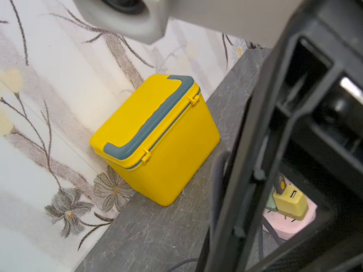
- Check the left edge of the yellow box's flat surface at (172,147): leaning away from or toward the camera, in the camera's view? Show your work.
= Normal (right, down, forward): (0.67, 0.17, -0.73)
Result: toward the camera
